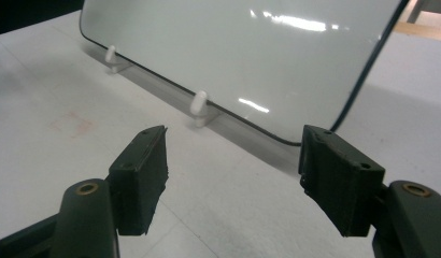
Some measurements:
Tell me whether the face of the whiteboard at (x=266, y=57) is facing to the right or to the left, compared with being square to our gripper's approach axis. to the left
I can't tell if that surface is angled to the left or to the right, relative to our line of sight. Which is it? to the left
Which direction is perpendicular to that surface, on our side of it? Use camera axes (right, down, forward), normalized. x=-0.54, y=-0.01, z=-0.84
